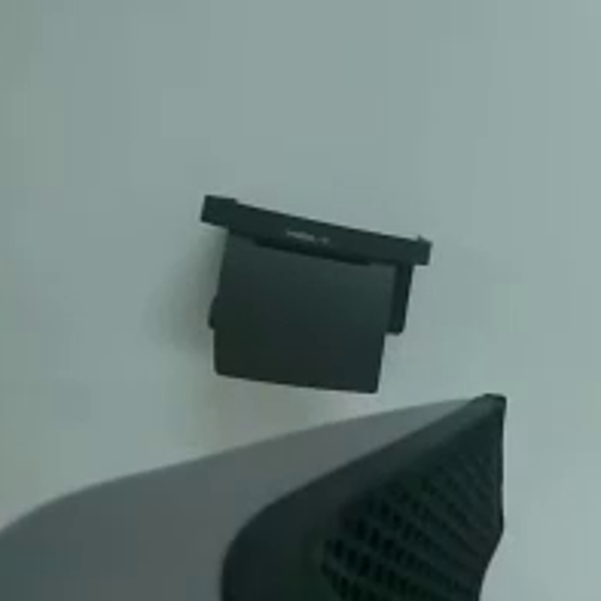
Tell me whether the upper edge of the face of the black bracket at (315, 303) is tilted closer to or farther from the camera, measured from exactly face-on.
closer

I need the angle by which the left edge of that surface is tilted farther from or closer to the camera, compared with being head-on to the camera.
5° farther

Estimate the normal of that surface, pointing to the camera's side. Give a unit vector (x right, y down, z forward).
[-0.11, 0.26, -0.96]

